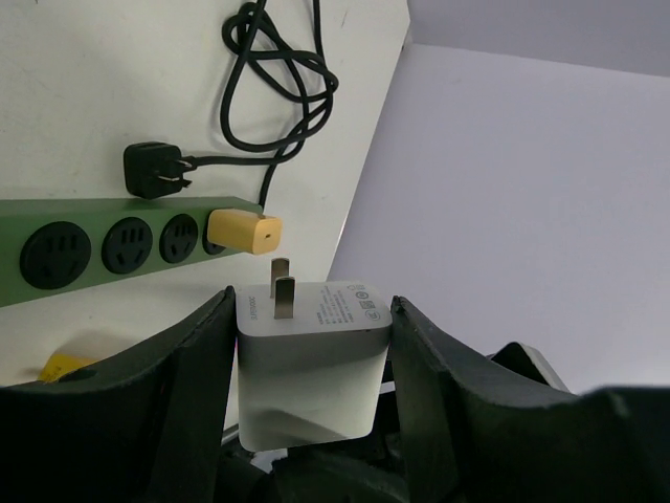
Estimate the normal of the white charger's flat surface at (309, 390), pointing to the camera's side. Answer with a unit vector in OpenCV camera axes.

(0.23, 0.48, -0.85)

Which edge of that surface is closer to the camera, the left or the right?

Left.

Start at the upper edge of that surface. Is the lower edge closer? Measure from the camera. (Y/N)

N

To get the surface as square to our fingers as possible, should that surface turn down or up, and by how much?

Turn it down by 21°.

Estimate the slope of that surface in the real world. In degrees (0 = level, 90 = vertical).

52°.

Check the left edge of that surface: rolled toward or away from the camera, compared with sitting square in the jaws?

Toward.

